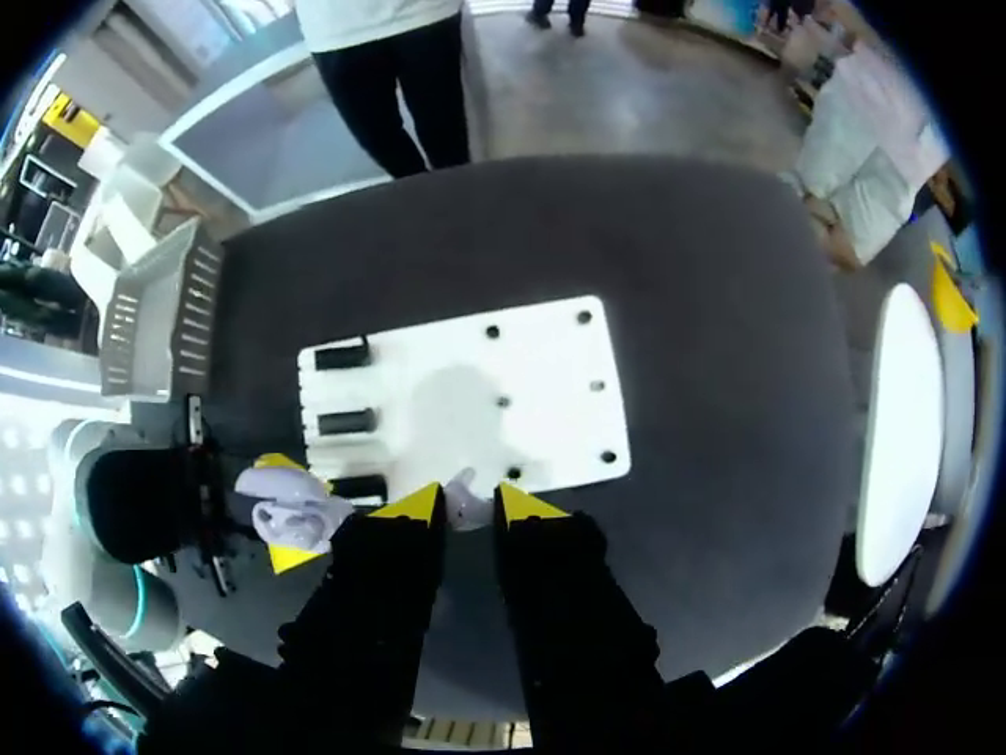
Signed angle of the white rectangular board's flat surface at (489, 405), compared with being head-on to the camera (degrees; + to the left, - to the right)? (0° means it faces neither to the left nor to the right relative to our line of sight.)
6
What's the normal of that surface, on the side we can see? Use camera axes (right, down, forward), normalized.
x=-0.06, y=-0.09, z=-0.99
